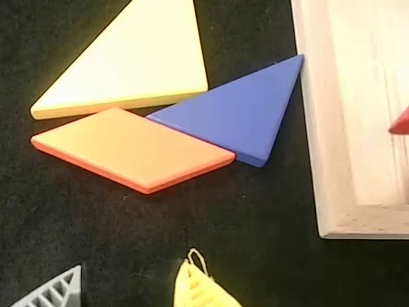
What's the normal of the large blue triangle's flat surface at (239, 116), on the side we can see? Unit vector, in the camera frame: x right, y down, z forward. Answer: [0.14, -0.48, -0.87]
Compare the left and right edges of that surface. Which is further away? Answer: The right edge.
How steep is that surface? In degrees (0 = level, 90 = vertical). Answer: 6°.
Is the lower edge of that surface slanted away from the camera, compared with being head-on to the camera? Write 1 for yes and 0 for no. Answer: 0
